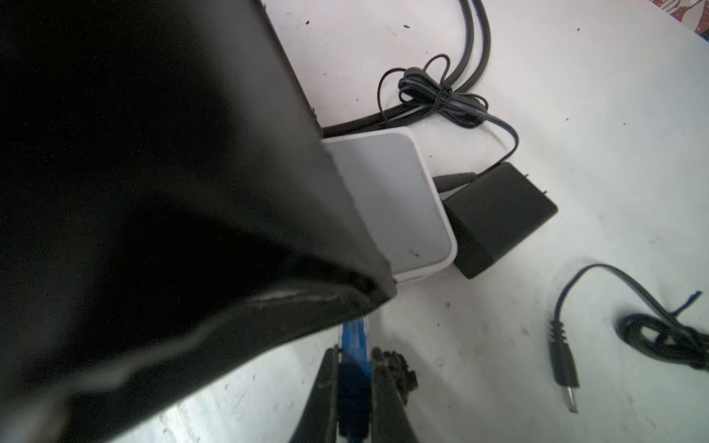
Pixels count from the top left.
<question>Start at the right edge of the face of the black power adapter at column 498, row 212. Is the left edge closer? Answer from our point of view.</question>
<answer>yep</answer>
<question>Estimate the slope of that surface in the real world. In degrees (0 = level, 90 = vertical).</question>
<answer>3°</answer>
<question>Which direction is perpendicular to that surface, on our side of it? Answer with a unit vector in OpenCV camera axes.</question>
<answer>[0.10, -0.42, -0.90]</answer>
